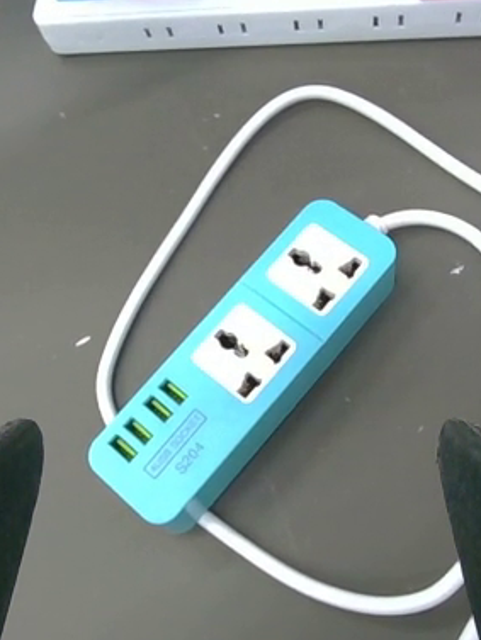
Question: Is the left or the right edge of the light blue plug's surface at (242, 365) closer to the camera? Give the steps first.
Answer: Normal (right, down, forward): (-0.15, -0.37, -0.92)
Result: the right edge

